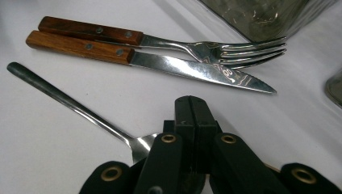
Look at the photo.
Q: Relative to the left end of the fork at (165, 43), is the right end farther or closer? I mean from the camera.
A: closer
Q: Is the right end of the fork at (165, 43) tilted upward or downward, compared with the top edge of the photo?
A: down
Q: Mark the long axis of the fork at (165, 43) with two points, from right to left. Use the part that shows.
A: (281, 62) and (37, 24)
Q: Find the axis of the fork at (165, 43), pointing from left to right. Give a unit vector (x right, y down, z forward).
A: x=0.98, y=0.19, z=-0.12
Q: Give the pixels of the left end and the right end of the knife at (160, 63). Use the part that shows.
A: (26, 36) and (276, 87)
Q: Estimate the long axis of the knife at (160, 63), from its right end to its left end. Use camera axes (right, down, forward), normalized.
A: x=-0.97, y=-0.22, z=0.13
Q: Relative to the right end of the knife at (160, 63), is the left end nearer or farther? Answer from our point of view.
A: farther
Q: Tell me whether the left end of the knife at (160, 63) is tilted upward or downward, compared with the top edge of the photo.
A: up
